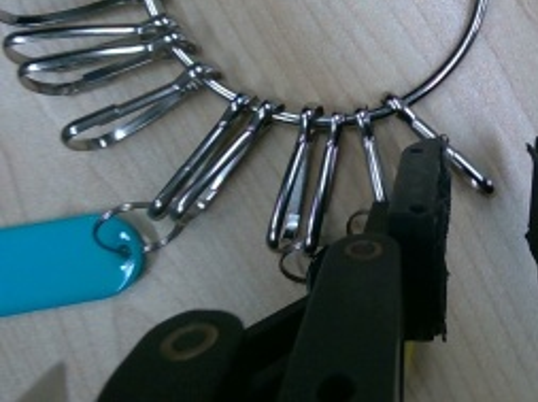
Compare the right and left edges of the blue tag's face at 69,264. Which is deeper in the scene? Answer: Left
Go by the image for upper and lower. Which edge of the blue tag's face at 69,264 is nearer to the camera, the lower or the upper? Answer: Upper
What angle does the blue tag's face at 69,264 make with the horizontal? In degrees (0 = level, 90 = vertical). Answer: 4°
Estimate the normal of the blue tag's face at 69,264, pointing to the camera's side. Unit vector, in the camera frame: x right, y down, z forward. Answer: x=-0.19, y=0.13, z=-0.97
